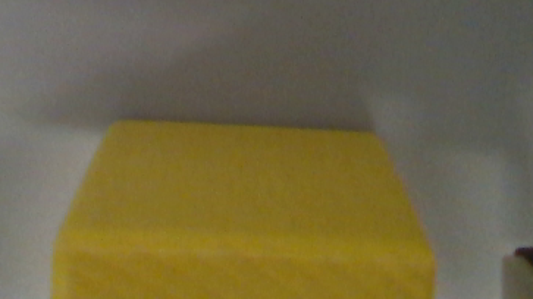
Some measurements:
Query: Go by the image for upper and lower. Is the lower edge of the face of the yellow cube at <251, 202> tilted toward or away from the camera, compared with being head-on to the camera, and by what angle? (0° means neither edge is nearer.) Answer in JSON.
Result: {"direction": "toward", "degrees": 67}
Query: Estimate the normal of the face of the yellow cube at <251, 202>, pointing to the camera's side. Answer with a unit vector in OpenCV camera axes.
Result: (0.06, -0.94, -0.34)
